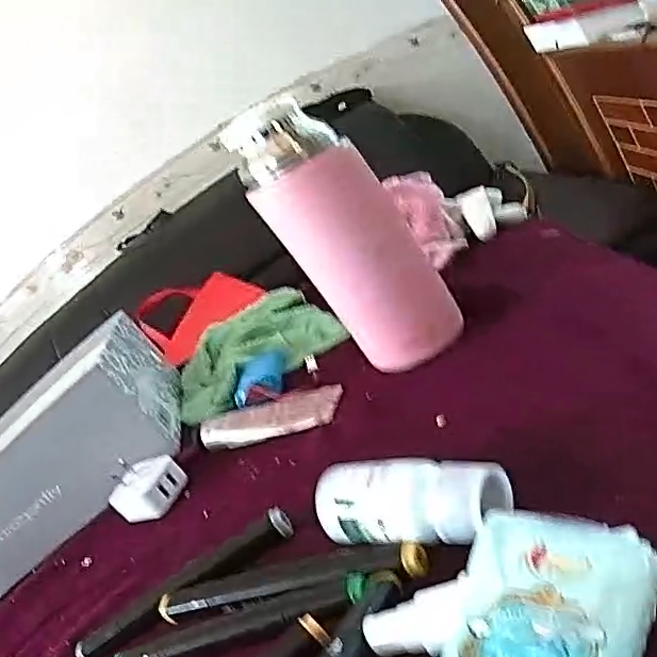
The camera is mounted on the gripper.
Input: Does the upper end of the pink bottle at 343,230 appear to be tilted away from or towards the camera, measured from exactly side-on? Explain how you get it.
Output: Ends: upper 254,107; lower 423,361
Axis, lower to upper (right, down, forward): (-0.51, -0.82, -0.28)
Result: towards
